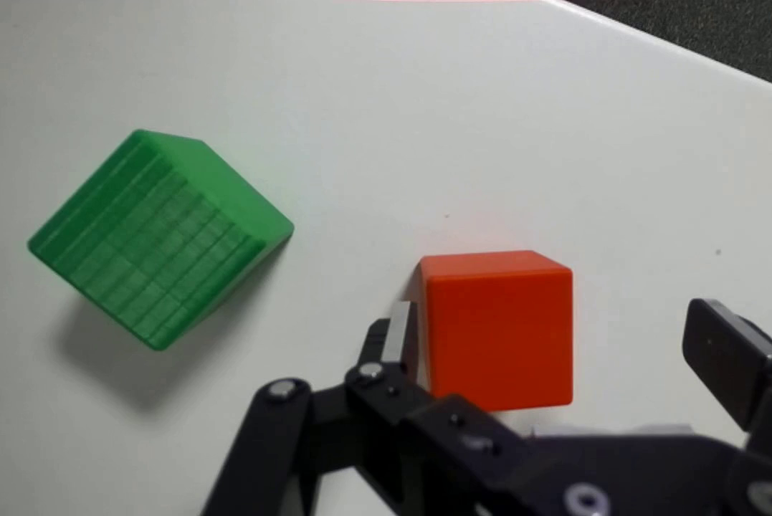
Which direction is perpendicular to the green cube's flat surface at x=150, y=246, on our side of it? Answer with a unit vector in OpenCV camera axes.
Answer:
(-0.01, 0.15, -0.99)
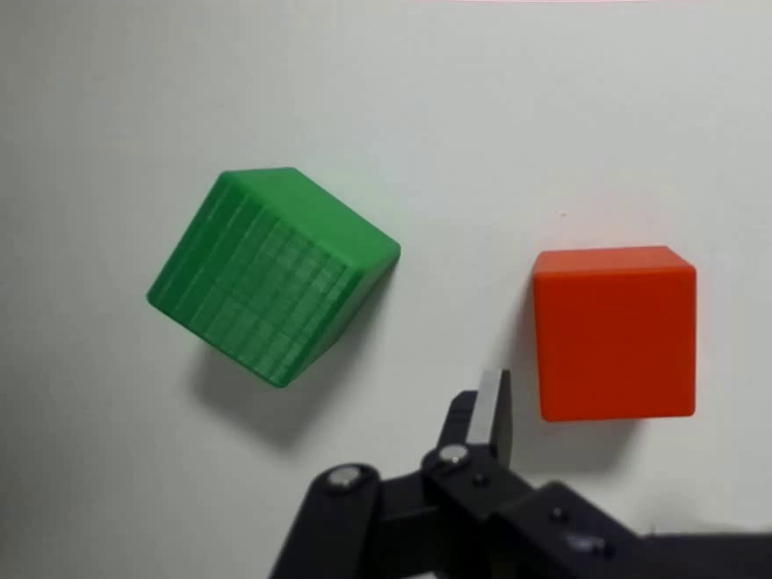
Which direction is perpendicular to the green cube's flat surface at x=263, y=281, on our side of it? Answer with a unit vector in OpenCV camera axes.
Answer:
(-0.26, 0.21, -0.94)
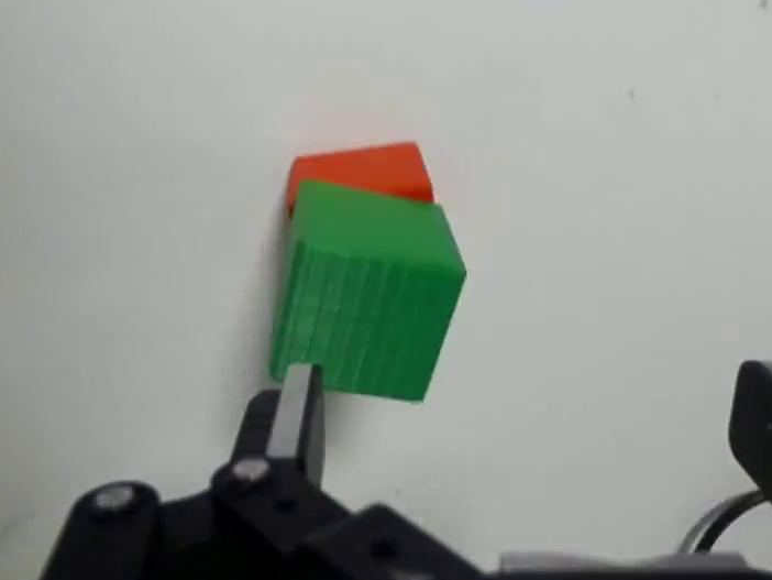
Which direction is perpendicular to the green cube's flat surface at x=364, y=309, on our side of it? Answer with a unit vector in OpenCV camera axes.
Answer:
(0.09, 0.46, -0.88)
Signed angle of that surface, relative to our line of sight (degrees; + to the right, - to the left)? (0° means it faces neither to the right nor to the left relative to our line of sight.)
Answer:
4
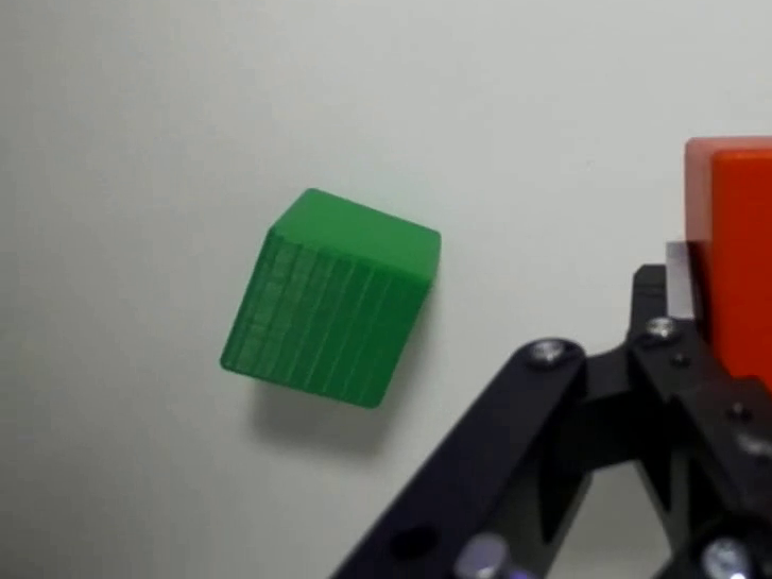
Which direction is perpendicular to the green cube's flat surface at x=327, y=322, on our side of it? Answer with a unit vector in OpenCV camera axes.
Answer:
(-0.11, 0.38, -0.92)
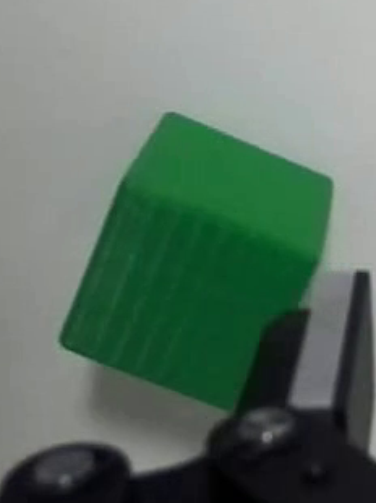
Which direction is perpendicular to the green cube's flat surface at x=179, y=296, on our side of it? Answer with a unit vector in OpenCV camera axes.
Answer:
(-0.19, 0.43, -0.88)
